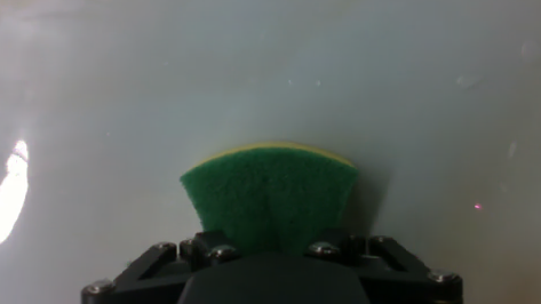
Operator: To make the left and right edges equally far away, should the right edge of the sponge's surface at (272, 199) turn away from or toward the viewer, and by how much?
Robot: turn it 4 degrees toward the viewer
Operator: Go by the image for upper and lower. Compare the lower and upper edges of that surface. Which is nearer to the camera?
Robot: lower
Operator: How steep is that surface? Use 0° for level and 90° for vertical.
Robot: 36 degrees
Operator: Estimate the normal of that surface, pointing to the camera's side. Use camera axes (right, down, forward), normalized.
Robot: (0.06, -0.46, -0.89)
